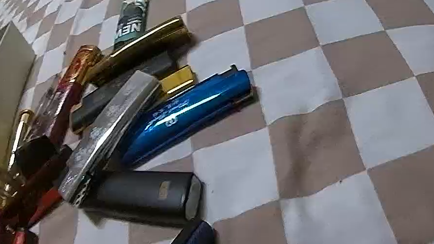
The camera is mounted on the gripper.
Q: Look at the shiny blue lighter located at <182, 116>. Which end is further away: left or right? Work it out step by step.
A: Ends: right <251, 78>; left <116, 157>
Axis, left to right (right, down, forward): [0.88, -0.47, -0.07]
Result: left
